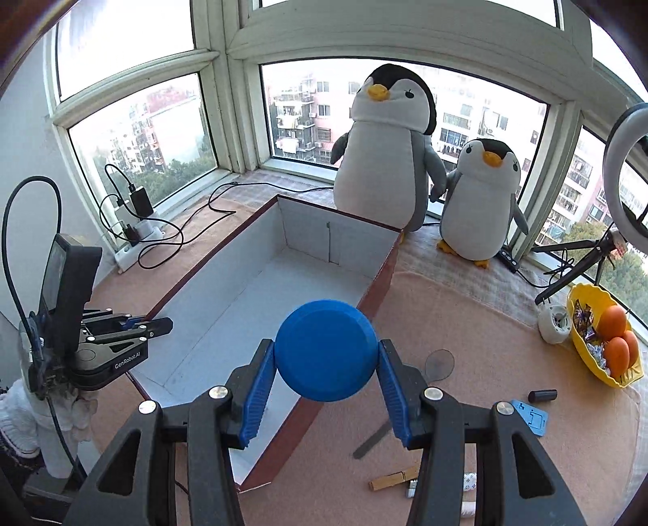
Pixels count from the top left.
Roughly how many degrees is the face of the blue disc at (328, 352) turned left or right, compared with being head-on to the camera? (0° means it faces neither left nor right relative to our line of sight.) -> Right by 1 degree.
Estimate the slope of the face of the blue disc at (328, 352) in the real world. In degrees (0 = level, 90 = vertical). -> 30 degrees.
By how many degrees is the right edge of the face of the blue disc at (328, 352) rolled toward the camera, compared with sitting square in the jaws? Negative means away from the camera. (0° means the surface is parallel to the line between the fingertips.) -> 0
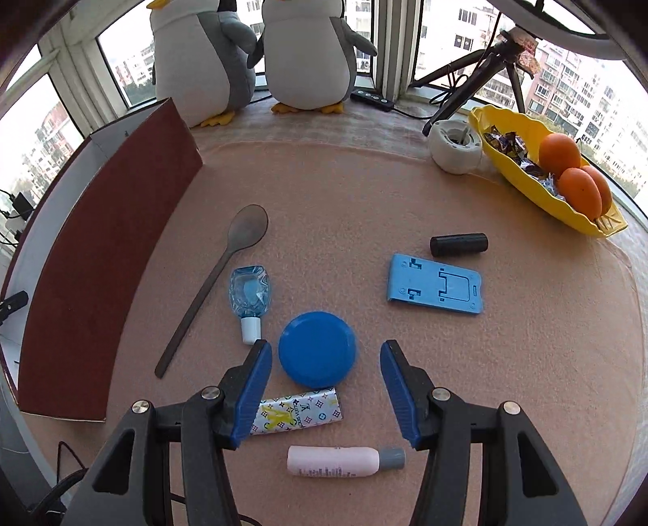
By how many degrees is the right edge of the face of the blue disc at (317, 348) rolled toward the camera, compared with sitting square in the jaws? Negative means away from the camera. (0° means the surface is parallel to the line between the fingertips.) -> 2
